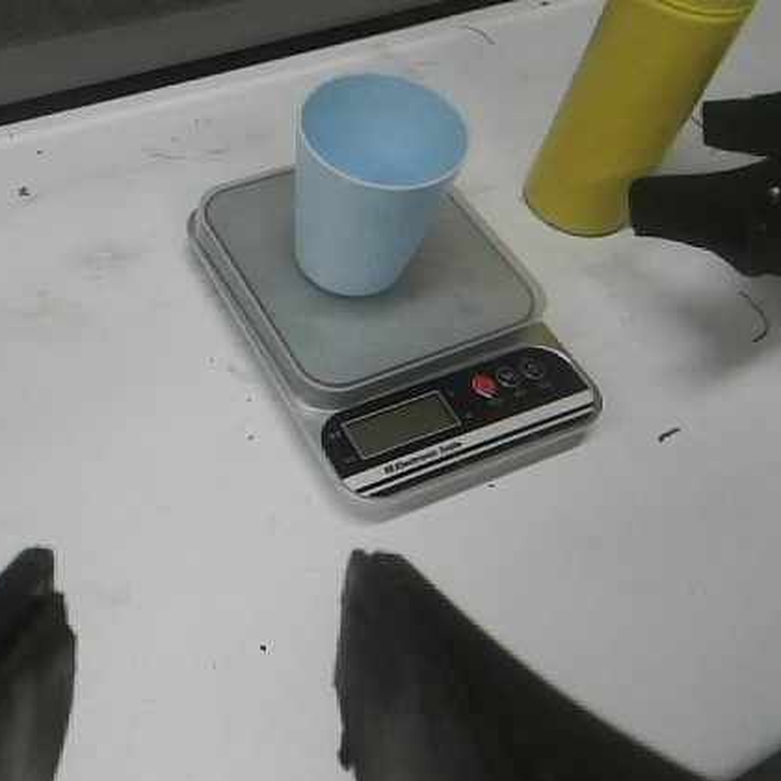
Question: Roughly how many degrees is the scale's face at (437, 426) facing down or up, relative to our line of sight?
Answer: up by 30°

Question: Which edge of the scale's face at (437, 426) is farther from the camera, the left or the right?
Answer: the right edge

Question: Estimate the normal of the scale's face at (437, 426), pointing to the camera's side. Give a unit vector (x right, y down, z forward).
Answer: (0.29, -0.50, -0.82)

